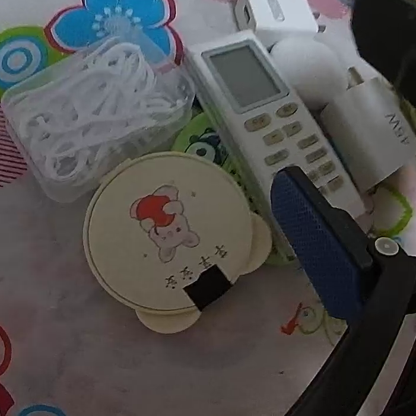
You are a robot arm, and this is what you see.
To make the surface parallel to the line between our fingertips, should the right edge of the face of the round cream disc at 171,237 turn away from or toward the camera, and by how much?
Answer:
turn it 5 deg away from the camera
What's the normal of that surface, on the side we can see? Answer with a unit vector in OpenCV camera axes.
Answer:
[0.17, -0.12, -0.98]
